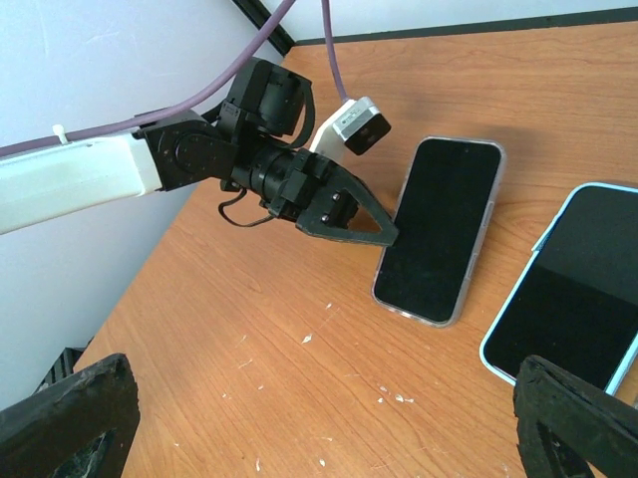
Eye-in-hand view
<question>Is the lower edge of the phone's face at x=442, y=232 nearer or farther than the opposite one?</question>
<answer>nearer</answer>
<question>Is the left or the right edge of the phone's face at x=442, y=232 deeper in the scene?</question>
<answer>left</answer>
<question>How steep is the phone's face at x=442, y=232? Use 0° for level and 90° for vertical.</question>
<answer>14°</answer>
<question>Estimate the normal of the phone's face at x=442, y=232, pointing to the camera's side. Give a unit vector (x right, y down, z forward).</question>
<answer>(-0.61, -0.21, -0.77)</answer>
